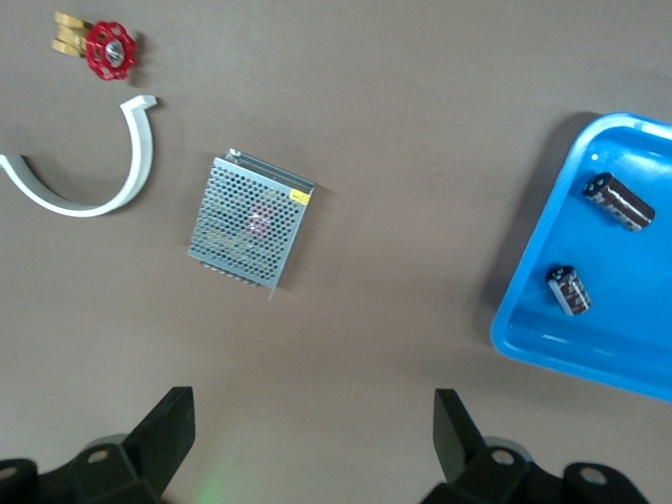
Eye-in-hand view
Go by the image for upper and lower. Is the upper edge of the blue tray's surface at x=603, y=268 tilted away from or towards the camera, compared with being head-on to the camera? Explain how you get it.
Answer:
Normal (right, down, forward): (-0.08, 0.31, -0.95)
Result: towards
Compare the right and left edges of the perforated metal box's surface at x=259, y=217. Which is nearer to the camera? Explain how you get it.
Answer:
Normal (right, down, forward): (-0.09, 0.32, -0.94)
Result: right
